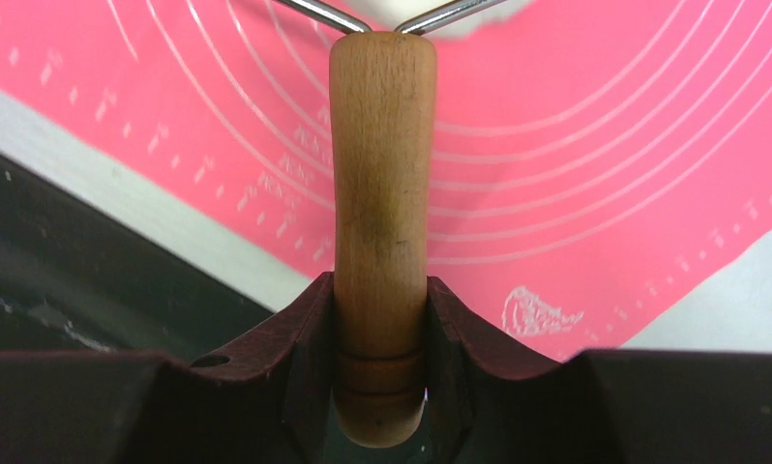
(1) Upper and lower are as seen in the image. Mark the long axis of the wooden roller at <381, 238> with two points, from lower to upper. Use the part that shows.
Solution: <377, 446> and <386, 32>
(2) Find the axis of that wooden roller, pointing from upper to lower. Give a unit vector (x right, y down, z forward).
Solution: [-0.02, 0.97, 0.24]
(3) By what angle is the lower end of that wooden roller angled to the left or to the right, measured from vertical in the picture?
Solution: to the left by 1 degree
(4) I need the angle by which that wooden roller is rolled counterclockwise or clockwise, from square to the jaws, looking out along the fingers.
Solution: clockwise by 1 degree
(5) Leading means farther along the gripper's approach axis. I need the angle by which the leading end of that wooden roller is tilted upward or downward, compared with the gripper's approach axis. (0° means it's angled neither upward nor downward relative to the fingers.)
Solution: upward by 54 degrees
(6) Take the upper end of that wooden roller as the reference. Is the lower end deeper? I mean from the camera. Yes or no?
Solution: yes
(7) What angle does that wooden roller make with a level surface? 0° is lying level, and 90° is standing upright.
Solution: 14 degrees
